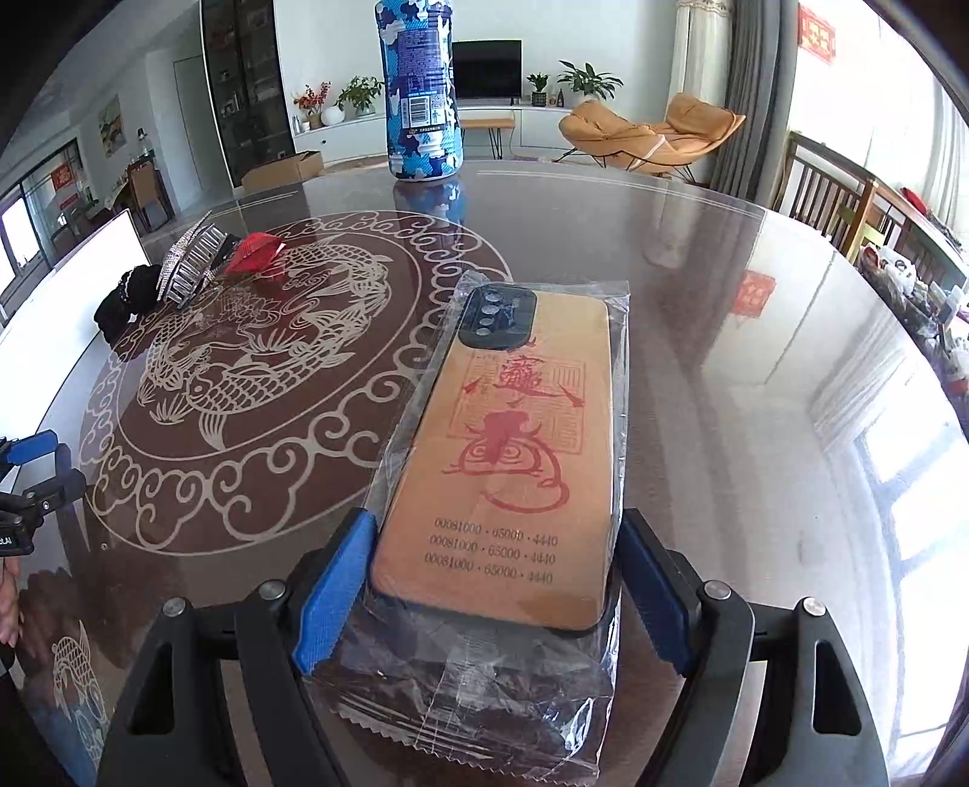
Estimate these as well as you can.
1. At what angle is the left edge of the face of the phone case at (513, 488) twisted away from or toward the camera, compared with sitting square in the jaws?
4° away from the camera
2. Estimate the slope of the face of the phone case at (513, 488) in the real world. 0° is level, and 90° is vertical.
2°
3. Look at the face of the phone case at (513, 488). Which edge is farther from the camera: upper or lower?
the upper edge
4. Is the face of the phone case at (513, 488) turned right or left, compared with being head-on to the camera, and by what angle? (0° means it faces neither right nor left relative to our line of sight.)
1° left
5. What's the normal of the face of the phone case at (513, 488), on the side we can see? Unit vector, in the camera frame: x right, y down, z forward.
x=-0.07, y=-0.66, z=-0.74
